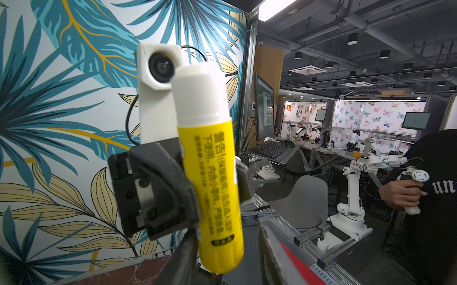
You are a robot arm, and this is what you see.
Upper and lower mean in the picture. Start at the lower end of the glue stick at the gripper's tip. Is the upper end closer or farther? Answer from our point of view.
closer
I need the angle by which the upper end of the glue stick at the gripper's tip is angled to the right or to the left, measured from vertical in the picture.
9° left
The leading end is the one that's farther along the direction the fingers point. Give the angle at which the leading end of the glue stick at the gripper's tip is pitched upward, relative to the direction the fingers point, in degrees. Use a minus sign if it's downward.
75
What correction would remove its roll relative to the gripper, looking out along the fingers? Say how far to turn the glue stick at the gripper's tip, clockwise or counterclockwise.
turn it 8° CW
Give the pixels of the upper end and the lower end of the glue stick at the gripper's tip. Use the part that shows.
(194,63) and (227,272)
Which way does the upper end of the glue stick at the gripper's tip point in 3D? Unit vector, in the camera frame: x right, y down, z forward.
(-0.14, -0.97, -0.20)
